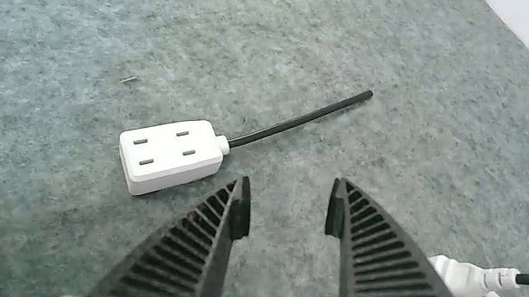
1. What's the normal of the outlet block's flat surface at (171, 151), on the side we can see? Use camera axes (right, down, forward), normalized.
(0.31, -0.44, -0.84)
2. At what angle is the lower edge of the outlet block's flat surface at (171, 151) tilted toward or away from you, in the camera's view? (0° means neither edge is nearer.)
toward by 26°
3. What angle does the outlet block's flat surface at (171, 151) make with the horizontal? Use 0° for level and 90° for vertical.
3°
